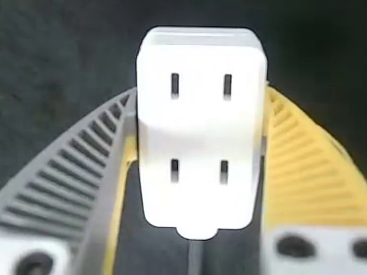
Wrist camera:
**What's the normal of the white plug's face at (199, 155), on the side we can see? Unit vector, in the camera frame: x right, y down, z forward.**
(-0.04, 0.49, -0.87)

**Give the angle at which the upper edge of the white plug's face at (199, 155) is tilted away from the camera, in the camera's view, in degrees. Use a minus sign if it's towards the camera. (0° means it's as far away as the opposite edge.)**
-32

